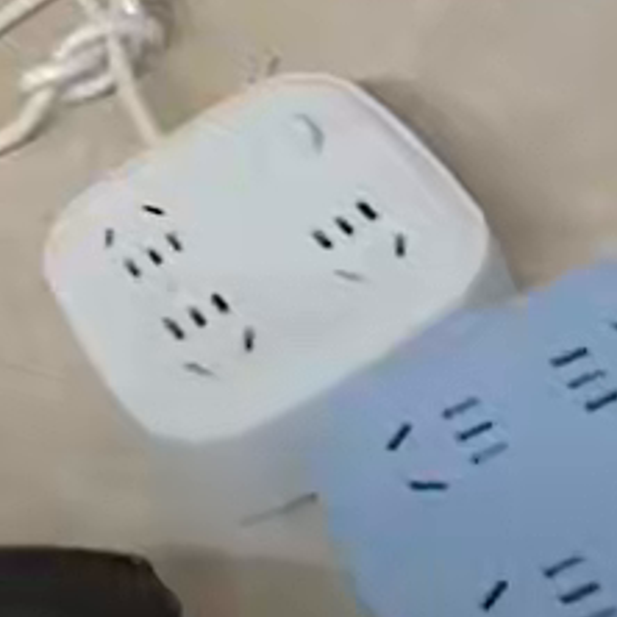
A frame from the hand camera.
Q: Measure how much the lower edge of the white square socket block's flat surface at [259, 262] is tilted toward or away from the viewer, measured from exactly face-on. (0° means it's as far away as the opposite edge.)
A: Toward the viewer by 43 deg
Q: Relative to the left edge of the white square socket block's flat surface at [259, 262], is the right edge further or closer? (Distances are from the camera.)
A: Closer
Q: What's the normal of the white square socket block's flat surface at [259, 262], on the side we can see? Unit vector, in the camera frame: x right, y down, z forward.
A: (-0.31, -0.63, -0.71)
